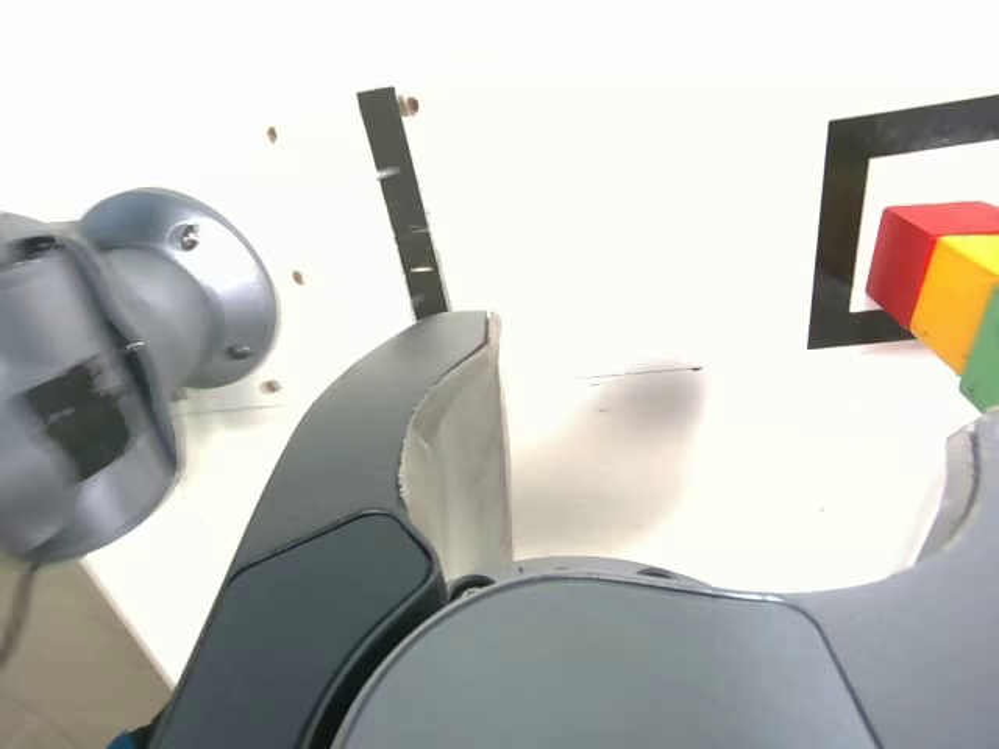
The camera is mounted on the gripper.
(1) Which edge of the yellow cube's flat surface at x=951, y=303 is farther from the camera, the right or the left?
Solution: left
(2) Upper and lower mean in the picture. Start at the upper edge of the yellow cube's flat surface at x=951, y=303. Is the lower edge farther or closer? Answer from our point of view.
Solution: farther
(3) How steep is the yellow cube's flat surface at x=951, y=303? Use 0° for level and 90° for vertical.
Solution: 88 degrees
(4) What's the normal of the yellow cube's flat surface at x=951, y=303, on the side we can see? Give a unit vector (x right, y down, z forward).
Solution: [-0.99, 0.09, 0.11]
